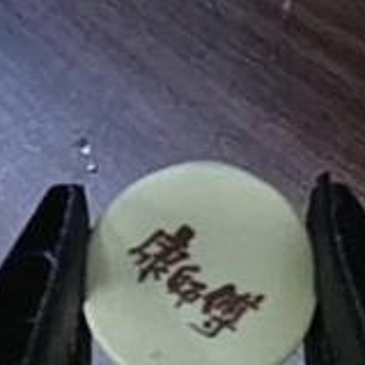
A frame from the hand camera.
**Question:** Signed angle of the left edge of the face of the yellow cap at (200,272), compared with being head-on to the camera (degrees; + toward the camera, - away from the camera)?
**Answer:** -3

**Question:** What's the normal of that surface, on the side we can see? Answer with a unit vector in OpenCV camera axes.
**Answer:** x=-0.08, y=-0.25, z=-0.96

